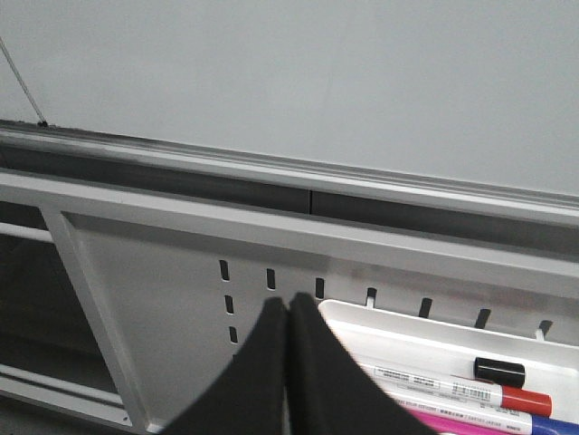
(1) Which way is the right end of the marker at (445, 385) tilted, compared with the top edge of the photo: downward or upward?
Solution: down
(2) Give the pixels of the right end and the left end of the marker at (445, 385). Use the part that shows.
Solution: (551, 407) and (352, 365)
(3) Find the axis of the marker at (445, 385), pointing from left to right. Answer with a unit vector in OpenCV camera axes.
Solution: (0.96, 0.13, -0.23)
